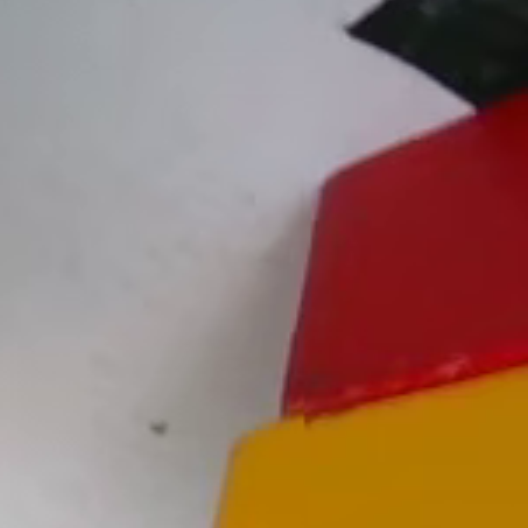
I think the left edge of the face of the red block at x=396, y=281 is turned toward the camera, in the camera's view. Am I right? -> no
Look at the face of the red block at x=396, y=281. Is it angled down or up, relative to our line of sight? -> up
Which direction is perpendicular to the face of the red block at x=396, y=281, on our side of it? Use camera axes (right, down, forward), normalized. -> (-0.49, -0.68, -0.55)
